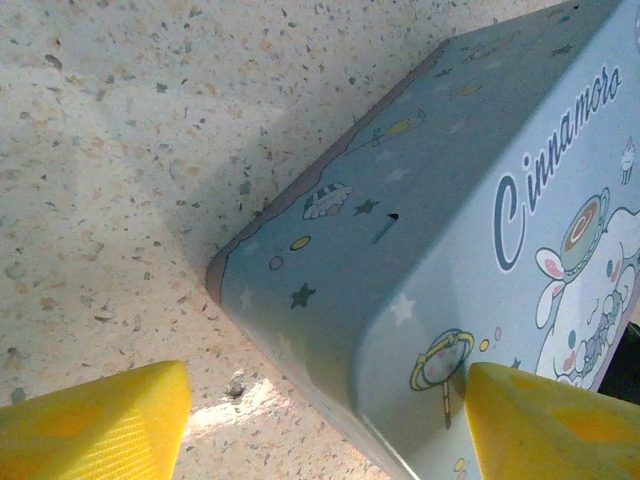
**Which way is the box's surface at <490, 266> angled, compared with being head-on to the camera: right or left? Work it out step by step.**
Normal (right, down, forward): (0.59, 0.13, -0.80)
Result: right

